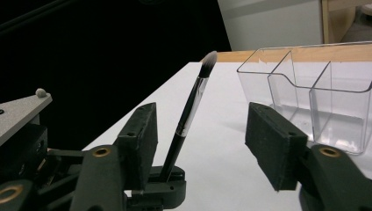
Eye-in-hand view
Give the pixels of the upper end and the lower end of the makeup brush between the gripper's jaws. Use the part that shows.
(213, 50) and (161, 182)

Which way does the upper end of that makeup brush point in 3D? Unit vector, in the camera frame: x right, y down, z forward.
x=0.30, y=-0.80, z=-0.53

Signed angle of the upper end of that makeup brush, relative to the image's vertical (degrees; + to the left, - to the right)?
-22

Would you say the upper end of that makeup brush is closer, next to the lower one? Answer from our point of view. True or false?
True.

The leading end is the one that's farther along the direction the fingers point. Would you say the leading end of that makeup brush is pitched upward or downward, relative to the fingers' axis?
Down.

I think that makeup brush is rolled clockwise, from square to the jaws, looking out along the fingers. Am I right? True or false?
True.

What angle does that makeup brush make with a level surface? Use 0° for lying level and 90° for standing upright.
48°.

